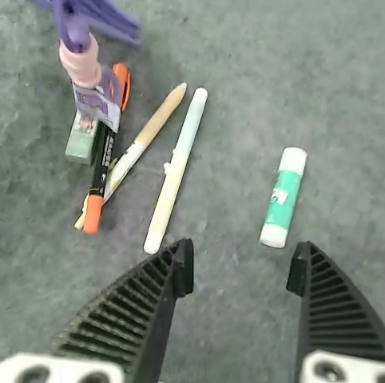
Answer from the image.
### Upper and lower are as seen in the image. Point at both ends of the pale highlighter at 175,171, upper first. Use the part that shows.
202,87 and 149,253

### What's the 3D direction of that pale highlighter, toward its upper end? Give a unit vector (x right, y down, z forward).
x=0.27, y=-0.91, z=0.31

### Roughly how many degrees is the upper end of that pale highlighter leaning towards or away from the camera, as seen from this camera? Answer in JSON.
{"direction": "away", "degrees": 22}

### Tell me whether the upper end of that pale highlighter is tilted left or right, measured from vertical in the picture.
right

